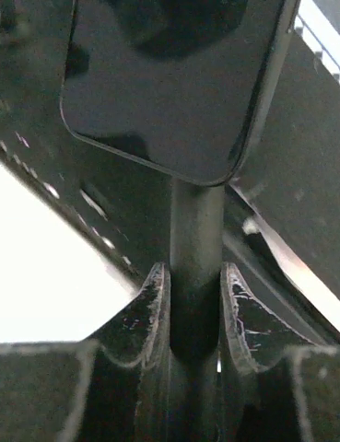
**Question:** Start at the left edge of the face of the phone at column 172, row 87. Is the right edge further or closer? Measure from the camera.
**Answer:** Closer

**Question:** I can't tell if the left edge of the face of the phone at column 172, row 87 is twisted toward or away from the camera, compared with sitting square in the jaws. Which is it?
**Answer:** Away

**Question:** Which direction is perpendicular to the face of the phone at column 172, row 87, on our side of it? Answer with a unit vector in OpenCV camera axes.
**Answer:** (-0.53, 0.18, -0.83)

